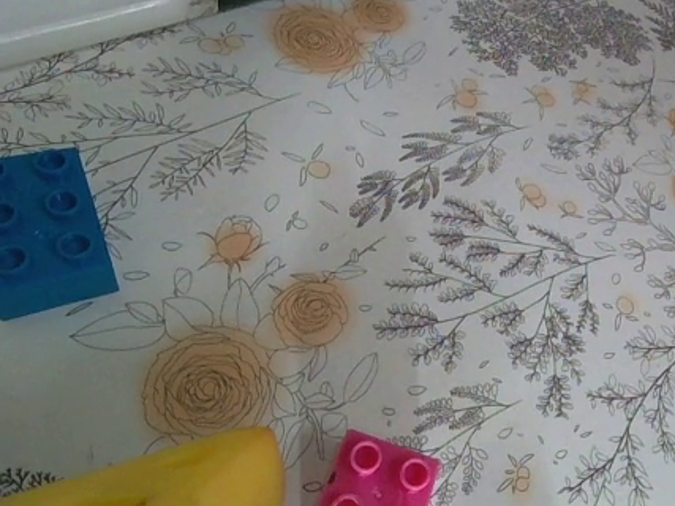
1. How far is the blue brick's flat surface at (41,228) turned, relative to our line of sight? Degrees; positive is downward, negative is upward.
-31
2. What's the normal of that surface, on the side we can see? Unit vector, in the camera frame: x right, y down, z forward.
x=0.19, y=-0.48, z=-0.86
